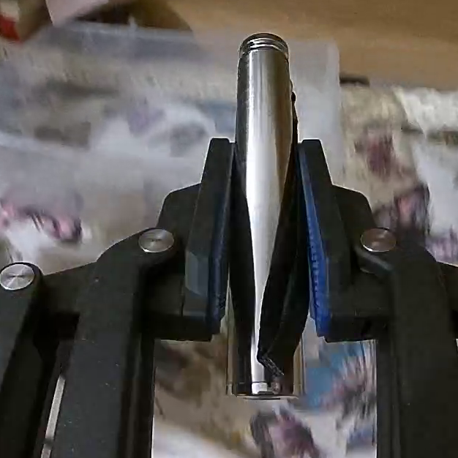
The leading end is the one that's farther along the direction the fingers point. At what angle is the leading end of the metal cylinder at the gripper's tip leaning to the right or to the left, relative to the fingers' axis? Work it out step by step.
Ends: upper (271, 34); lower (250, 396)
Axis, lower to upper (right, down, forward): (0.09, -0.94, 0.33)
Fingers: (0.06, -0.62, 0.79)
Result: right by 4 degrees

